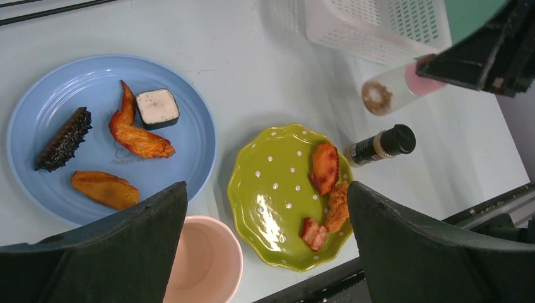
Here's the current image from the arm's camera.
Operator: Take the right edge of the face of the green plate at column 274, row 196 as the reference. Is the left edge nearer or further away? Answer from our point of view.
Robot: nearer
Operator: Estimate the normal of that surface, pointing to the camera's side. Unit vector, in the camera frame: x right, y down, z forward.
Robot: x=0.40, y=-0.24, z=-0.88
